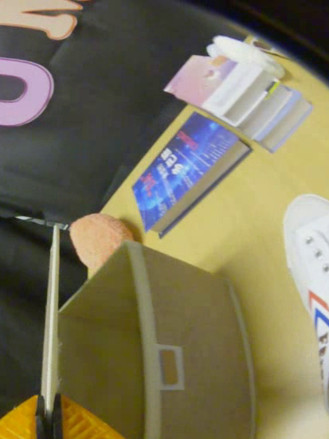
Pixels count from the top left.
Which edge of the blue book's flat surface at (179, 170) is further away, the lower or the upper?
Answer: The upper edge
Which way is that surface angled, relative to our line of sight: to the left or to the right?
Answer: To the left
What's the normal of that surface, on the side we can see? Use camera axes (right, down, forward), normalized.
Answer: x=-0.75, y=-0.36, z=-0.56
